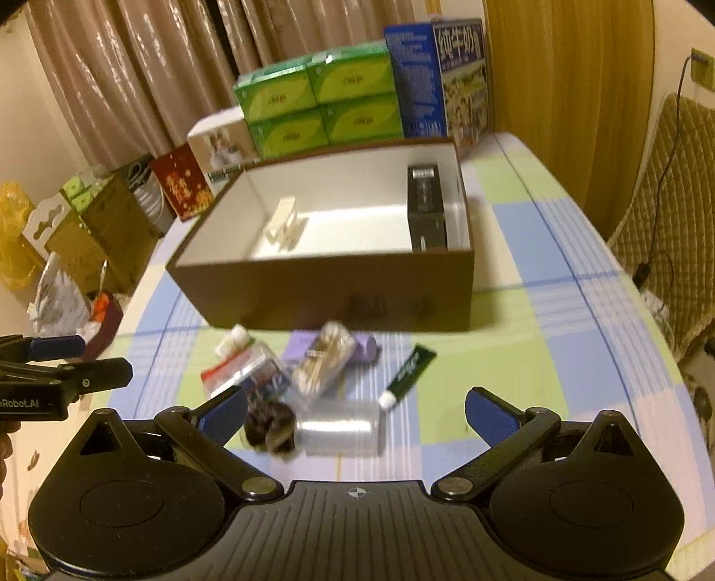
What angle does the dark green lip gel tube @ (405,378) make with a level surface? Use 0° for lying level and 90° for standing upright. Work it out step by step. Ends: lower (382,409); upper (427,347)
Axis, upper to lower (right, down, forward): (-0.59, 0.61, -0.52)
Up: (-0.21, -0.66, -0.72)
Result: 5°
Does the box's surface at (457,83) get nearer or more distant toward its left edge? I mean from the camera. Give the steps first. Normal (right, down, forward): (0.75, 0.36, -0.55)
Result: nearer
